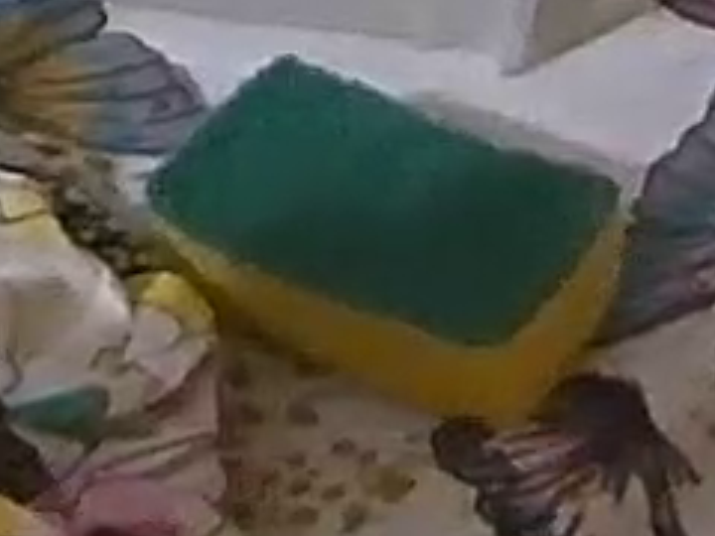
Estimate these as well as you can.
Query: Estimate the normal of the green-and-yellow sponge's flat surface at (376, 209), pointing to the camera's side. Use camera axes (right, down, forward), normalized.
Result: (-0.08, -0.53, -0.84)
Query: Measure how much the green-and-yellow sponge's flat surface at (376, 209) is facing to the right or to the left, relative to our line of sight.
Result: To the left by 5°
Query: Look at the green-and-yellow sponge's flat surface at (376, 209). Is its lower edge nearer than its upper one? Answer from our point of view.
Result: Yes
